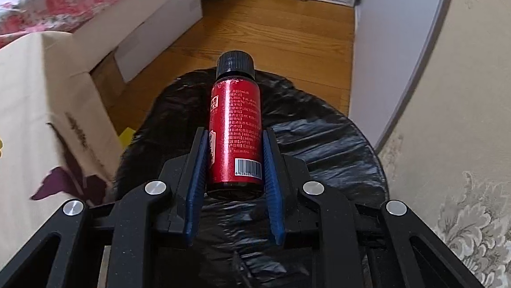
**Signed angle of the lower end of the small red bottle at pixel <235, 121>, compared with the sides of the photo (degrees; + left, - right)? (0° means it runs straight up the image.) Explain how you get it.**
Ends: lower <234, 192>; upper <236, 50>
Result: 1

